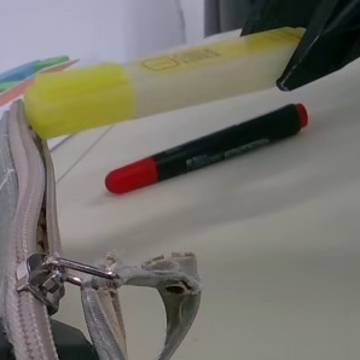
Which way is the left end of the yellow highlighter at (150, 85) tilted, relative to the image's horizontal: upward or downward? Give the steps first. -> Ends: left (26, 112); right (302, 50)
Result: down
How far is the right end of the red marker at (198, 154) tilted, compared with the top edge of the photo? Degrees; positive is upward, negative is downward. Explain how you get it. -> Ends: right (307, 116); left (106, 186)
Result: 19
